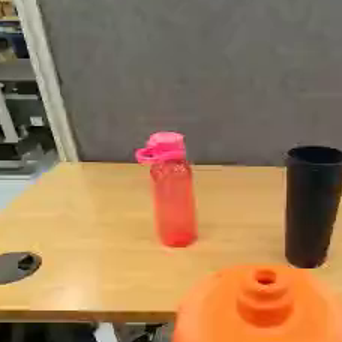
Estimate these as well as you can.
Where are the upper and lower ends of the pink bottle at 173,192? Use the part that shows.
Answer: 166,132 and 179,246
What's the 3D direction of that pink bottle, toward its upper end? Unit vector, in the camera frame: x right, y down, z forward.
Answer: [-0.07, -0.93, -0.36]
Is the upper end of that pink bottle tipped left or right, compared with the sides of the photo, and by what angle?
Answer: 6° left.
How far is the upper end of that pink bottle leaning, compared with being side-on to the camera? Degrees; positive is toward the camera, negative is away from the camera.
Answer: 24
